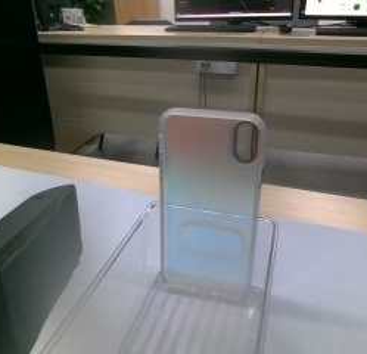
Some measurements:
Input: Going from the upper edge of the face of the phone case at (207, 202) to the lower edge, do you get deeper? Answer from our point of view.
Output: yes
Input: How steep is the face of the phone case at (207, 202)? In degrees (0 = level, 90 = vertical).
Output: 87°
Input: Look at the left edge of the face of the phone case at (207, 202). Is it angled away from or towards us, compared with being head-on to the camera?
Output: away
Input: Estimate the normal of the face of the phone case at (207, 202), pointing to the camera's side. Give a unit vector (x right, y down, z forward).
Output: x=-0.27, y=0.40, z=-0.88
